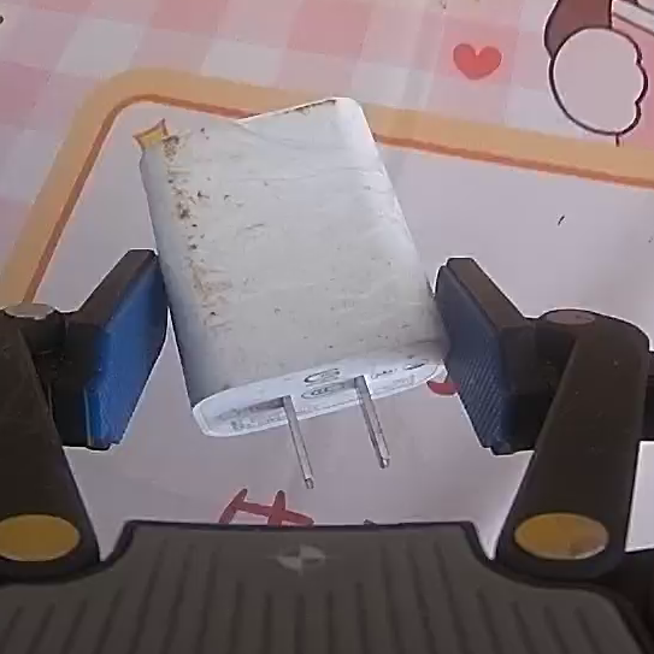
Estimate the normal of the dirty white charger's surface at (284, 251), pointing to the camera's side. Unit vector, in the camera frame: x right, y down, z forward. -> x=0.01, y=-0.36, z=-0.93
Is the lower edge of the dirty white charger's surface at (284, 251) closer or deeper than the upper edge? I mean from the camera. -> closer
